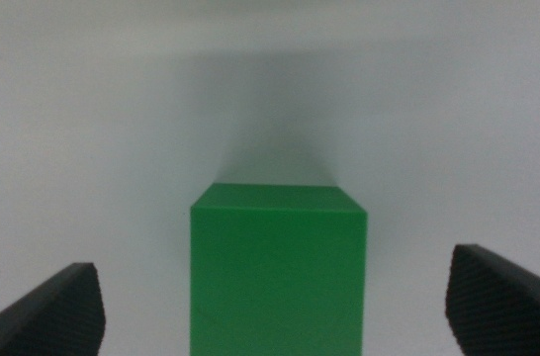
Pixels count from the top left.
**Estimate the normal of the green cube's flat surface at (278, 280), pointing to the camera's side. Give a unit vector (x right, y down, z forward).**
[0.01, 0.11, -0.99]

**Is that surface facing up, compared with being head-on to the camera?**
No

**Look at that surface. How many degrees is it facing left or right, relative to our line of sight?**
Right by 2 degrees

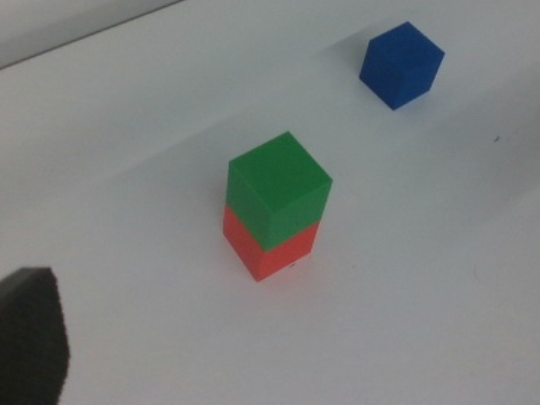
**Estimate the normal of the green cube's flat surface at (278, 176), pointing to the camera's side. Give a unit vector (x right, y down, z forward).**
[0.07, -0.46, -0.88]

